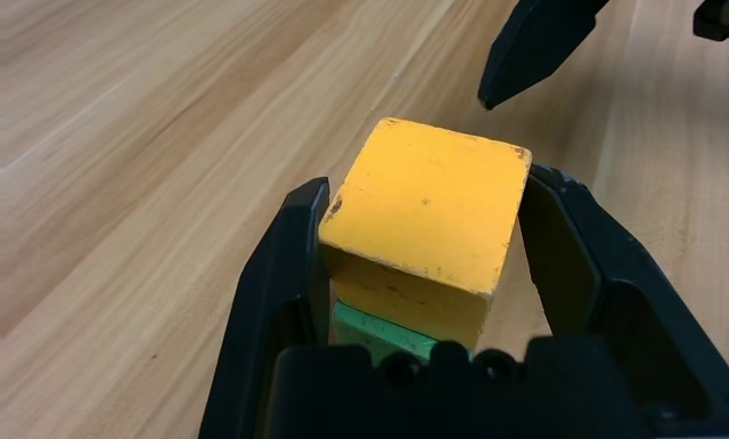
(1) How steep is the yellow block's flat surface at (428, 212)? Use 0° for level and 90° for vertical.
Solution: 9°
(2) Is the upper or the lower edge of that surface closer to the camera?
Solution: the lower edge
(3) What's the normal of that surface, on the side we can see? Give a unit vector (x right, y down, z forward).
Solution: [-0.15, -0.49, -0.86]
